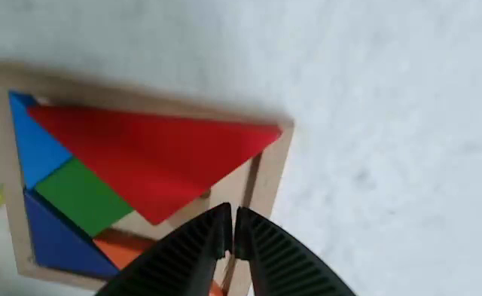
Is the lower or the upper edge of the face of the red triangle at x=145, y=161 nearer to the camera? The upper edge.
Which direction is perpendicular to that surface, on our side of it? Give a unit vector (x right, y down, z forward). [-0.07, 0.26, -0.96]
